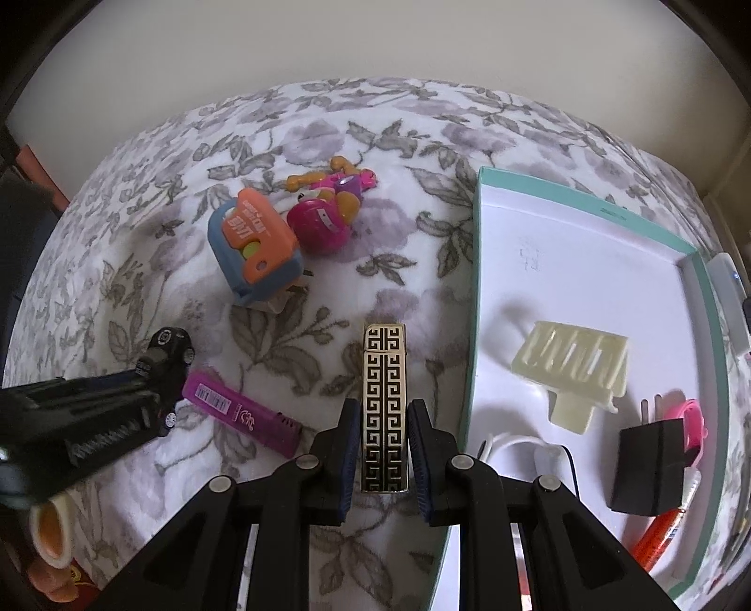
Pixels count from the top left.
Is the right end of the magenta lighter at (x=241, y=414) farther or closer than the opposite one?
closer
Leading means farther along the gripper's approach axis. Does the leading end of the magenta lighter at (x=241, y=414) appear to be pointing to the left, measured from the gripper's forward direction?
yep
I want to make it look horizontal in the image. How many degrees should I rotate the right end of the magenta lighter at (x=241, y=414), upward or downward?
turn it 31 degrees up
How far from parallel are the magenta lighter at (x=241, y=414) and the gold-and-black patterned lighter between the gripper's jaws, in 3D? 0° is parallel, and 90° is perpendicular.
69 degrees
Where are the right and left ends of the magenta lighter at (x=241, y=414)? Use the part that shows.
(x=299, y=446) and (x=185, y=379)
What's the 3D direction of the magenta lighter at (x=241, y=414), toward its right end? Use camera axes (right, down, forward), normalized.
[0.93, 0.31, -0.22]
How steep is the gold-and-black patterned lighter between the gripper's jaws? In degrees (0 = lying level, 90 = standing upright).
5 degrees
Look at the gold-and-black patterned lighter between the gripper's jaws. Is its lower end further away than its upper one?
nope
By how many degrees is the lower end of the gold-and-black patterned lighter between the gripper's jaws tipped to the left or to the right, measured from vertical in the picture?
0 degrees
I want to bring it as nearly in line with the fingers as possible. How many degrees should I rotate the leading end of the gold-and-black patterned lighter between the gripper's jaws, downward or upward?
turn it 51 degrees down
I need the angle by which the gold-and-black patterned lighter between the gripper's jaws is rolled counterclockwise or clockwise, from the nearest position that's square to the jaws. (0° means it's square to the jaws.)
0 degrees
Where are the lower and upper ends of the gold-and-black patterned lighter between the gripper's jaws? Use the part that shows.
(x=383, y=493) and (x=384, y=324)
